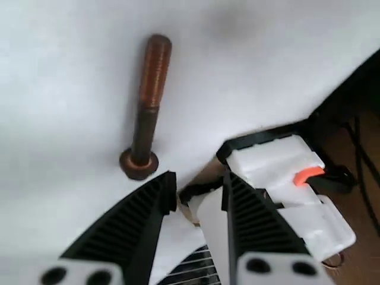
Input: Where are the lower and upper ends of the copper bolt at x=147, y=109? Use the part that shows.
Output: x=136, y=180 and x=159, y=34
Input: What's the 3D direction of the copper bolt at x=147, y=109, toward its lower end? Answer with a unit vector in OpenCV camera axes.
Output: x=-0.23, y=0.69, z=0.68
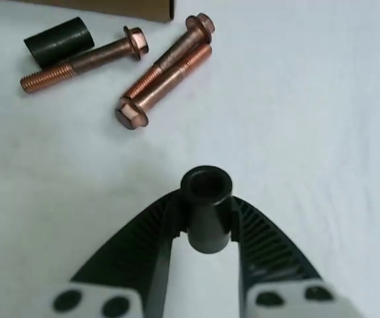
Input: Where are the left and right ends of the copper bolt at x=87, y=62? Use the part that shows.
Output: x=22, y=87 and x=146, y=40
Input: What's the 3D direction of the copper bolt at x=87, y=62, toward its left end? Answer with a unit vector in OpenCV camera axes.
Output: x=-0.91, y=0.42, z=-0.08
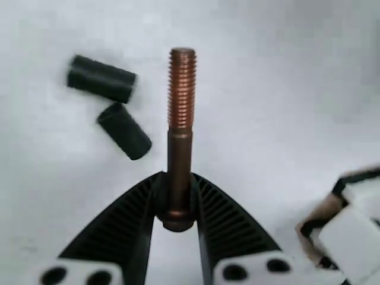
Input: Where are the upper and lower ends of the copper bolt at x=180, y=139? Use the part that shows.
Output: x=183, y=48 and x=177, y=231
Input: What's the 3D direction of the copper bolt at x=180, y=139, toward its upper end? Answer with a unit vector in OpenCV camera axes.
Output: x=0.04, y=-0.96, z=-0.28
